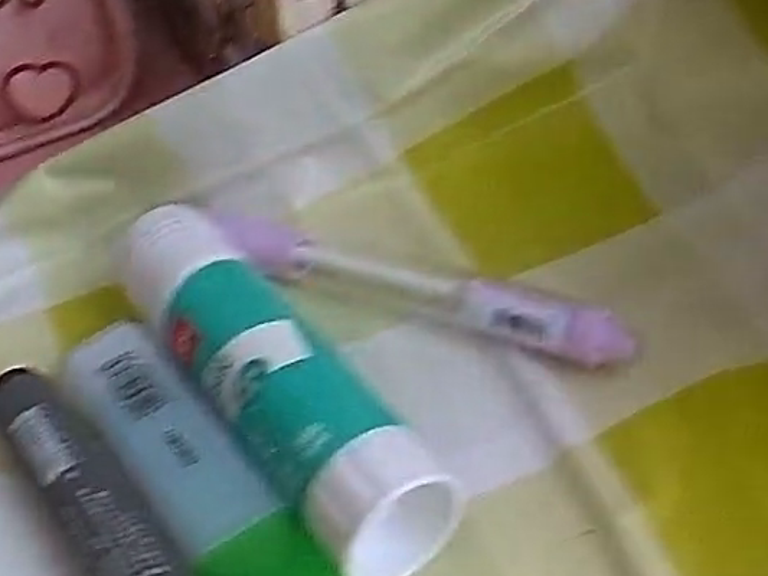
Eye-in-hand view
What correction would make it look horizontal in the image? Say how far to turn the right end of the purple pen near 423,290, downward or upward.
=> turn it upward by 16 degrees
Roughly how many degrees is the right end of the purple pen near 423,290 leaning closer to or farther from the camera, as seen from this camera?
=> closer to the camera by 26 degrees
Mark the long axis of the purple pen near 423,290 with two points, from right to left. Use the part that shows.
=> 636,356 and 205,231
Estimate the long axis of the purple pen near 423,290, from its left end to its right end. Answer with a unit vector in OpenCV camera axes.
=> (0.86, 0.22, -0.46)
